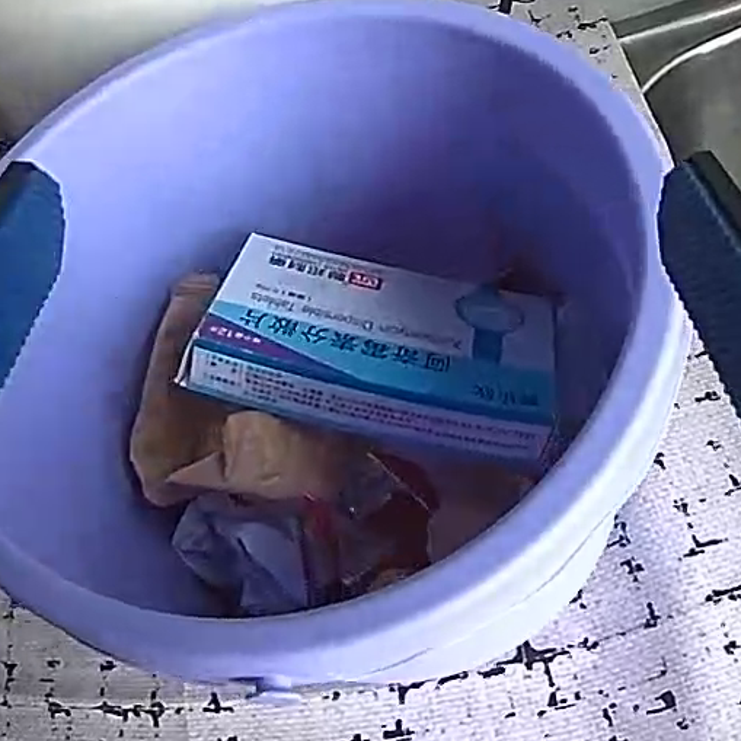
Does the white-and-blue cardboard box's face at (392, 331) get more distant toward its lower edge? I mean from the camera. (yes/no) no
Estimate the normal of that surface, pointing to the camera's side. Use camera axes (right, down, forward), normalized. x=0.19, y=-0.74, z=-0.65
